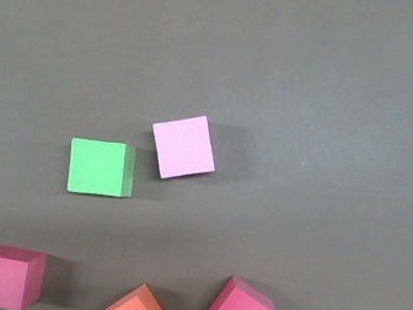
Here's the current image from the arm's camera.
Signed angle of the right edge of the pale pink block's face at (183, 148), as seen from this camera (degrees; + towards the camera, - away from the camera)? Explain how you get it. Normal (right, down, forward): x=-0.06, y=-0.05, z=-1.00
Result: 6
